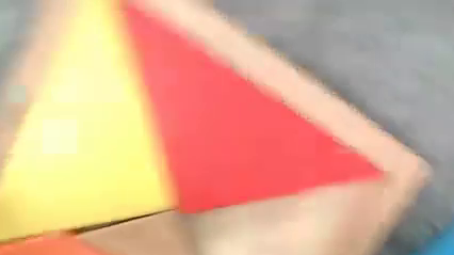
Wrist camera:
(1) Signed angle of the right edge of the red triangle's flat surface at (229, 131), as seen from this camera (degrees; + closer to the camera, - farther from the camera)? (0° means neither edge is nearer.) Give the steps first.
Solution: Normal (right, down, forward): x=-0.07, y=-0.01, z=-1.00
Result: 4
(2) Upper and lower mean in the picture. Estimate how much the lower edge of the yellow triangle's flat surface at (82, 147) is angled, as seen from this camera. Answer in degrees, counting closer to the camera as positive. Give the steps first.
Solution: Normal (right, down, forward): x=-0.11, y=0.00, z=-0.99
Result: -3
